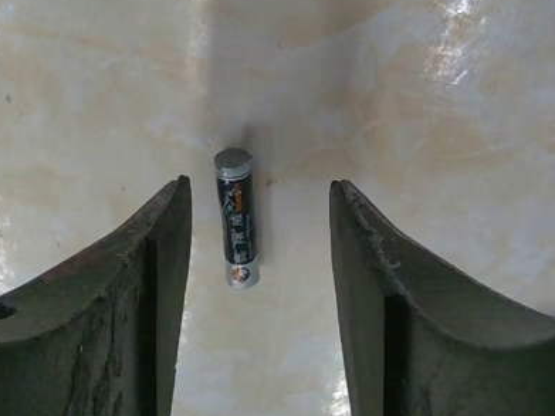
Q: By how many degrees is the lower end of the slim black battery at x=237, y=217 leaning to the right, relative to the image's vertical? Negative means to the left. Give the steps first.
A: Ends: lower x=243, y=288; upper x=232, y=148
Result: 4
